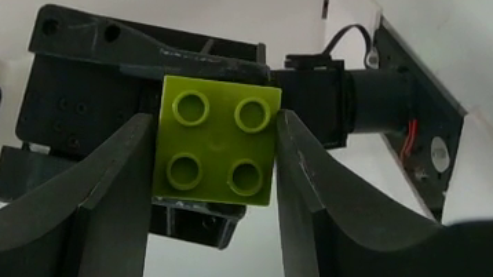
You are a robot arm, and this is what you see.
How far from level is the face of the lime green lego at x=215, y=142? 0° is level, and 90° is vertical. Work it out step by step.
Normal (right, down, forward): [0.05, 0.01, -1.00]
Up: [-0.99, 0.04, -0.11]
Result: 87 degrees
